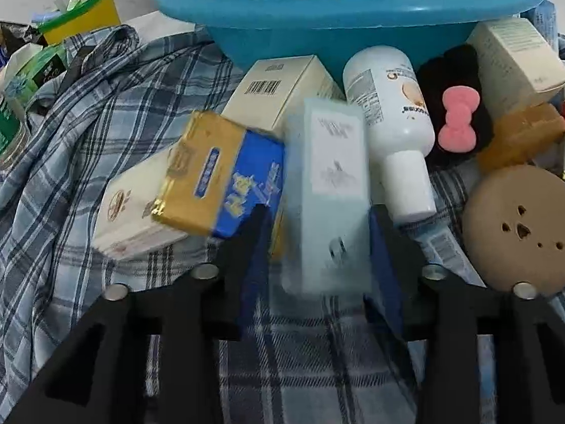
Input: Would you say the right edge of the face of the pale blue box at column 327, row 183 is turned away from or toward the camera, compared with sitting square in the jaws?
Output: away from the camera
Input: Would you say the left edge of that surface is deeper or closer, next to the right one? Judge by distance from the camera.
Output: closer
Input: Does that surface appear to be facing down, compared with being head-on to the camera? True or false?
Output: false
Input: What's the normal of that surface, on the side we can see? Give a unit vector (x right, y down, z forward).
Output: x=0.22, y=-0.17, z=-0.96
